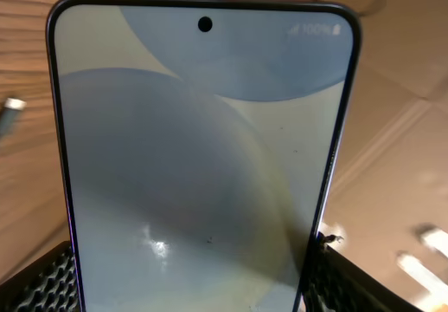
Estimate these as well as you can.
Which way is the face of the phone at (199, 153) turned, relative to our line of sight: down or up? down
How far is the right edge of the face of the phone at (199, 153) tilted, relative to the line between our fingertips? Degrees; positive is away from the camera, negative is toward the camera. -2
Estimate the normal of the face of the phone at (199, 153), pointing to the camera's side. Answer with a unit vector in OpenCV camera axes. [0.10, 0.33, -0.94]
